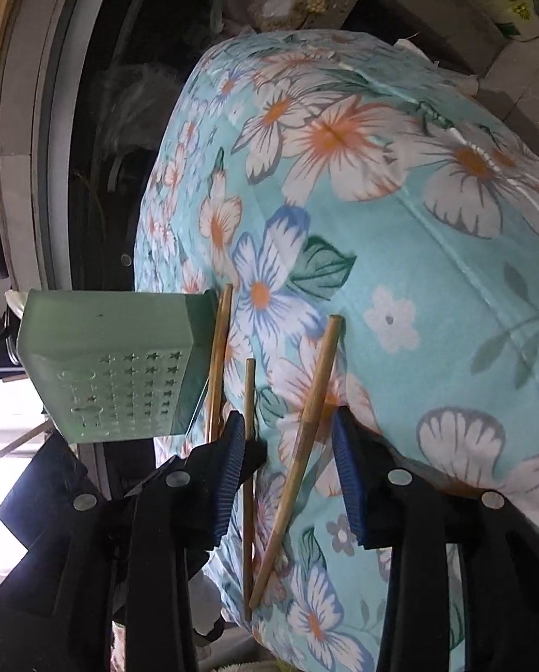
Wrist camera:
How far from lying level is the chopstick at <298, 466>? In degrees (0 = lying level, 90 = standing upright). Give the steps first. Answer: Ends: upper <337, 314>; lower <252, 612>
Axis, lower to upper (right, down, forward): (0.15, -0.92, -0.36)
Up: (-0.85, 0.04, -0.53)
Result: 1 degree
